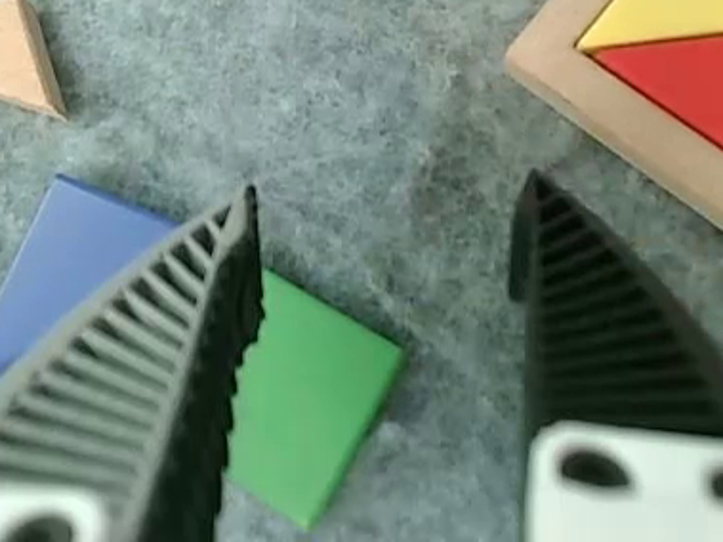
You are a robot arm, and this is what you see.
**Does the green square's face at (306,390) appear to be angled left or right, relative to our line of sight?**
Left

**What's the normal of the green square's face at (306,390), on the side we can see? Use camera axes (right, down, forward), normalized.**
[-0.18, -0.04, -0.98]

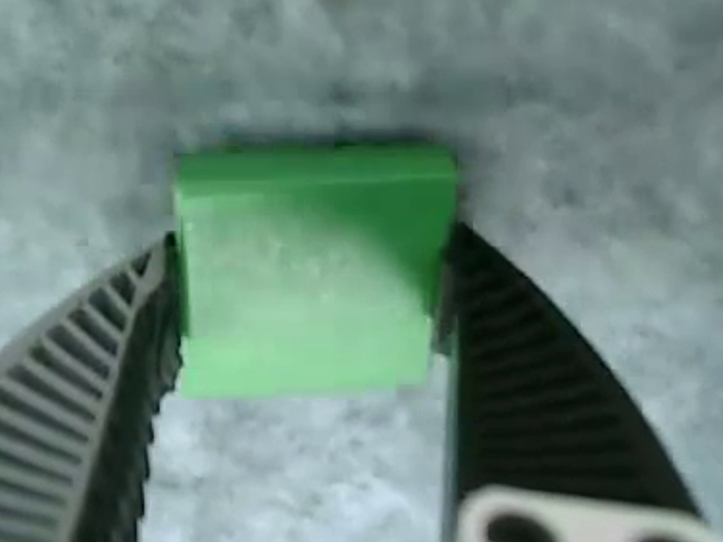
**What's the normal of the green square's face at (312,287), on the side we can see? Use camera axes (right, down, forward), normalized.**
[0.15, 0.59, -0.79]

